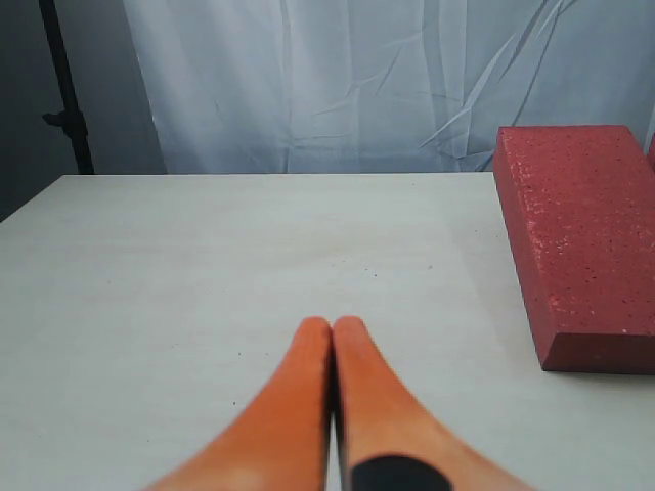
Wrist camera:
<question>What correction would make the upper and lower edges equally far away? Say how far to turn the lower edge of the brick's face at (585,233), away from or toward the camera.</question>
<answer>Turn it 47 degrees away from the camera</answer>
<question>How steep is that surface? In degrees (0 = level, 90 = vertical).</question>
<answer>15 degrees</answer>
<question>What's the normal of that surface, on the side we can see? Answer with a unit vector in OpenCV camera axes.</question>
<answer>(-0.07, -0.69, -0.72)</answer>
